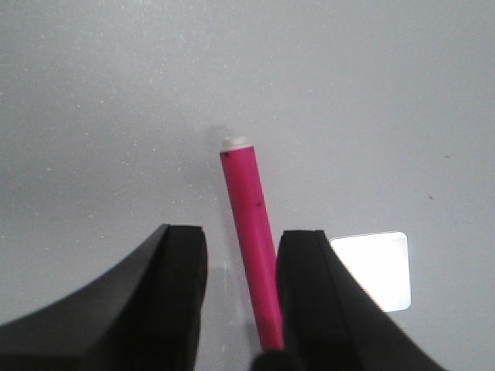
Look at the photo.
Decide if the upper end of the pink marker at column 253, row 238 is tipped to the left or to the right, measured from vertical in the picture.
To the left.
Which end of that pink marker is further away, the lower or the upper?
The lower end.
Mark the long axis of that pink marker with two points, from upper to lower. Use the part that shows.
column 235, row 137 and column 273, row 350
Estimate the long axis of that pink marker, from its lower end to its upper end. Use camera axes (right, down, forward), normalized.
x=-0.17, y=-0.98, z=-0.13
